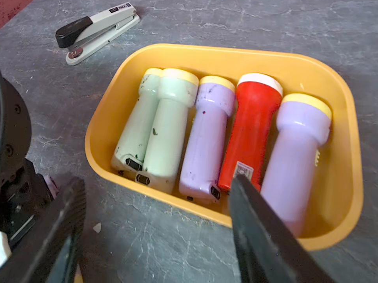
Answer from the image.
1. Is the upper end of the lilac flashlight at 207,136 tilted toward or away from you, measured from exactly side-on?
Away
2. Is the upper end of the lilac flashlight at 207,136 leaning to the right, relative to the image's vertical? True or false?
True
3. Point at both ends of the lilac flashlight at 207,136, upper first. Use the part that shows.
218,76 and 195,202
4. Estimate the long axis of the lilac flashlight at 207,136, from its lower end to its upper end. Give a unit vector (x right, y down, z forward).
x=0.24, y=-0.92, z=0.31
